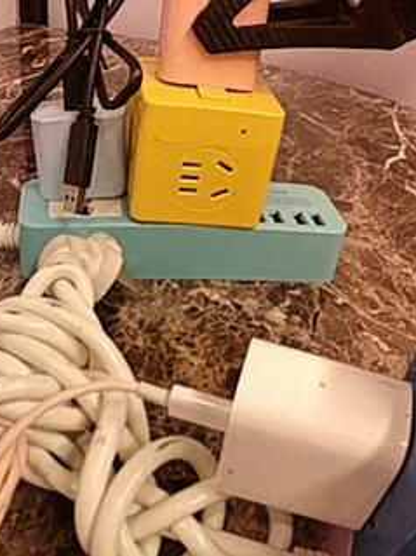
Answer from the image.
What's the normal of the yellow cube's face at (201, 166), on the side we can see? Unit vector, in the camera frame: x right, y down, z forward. [0.14, 0.61, -0.78]
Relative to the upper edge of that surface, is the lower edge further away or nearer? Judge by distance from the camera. Further away.
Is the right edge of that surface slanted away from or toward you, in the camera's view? Away.
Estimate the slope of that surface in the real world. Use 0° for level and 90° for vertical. 89°.
